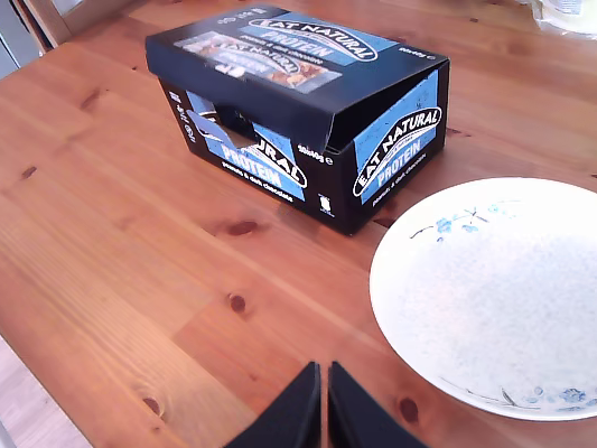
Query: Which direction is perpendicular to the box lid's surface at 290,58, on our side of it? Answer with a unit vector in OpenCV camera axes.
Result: [-0.04, -0.77, -0.63]
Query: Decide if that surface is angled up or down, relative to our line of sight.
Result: Up
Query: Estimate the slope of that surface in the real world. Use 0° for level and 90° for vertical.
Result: 11 deg
